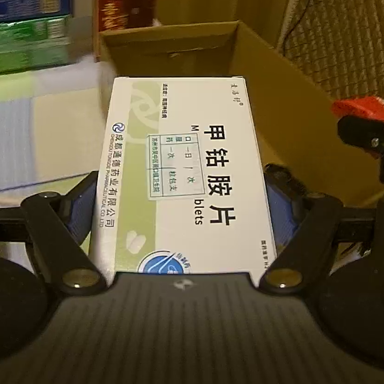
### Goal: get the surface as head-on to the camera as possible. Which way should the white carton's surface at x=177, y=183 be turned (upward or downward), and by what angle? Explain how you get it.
Normal (right, down, forward): [0.02, -0.49, -0.87]
Result: turn it 31° down

